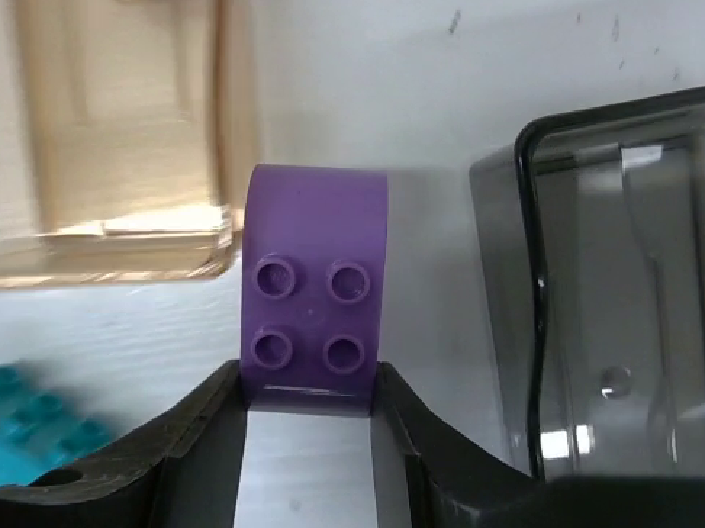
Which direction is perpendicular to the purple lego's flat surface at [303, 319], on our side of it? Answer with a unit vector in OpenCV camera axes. (0.00, 0.13, -0.99)
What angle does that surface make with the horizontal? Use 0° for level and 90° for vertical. 2°.
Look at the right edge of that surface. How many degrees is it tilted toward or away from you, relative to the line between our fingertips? Toward by 1°.
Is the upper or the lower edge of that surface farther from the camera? Lower.
